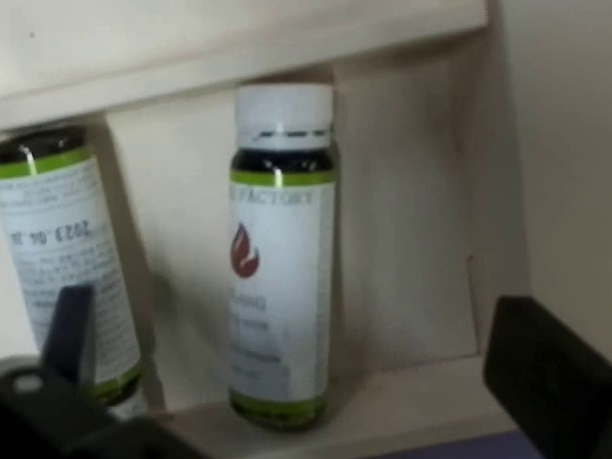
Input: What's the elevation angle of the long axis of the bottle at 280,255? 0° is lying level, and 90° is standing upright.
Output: 0°
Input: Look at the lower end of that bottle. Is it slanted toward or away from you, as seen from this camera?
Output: away
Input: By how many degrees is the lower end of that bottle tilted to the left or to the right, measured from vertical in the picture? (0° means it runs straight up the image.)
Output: 0°
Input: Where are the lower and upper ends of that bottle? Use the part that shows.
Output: 281,429 and 279,84
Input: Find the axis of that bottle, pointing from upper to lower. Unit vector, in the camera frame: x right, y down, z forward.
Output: (0.00, 0.97, 0.22)
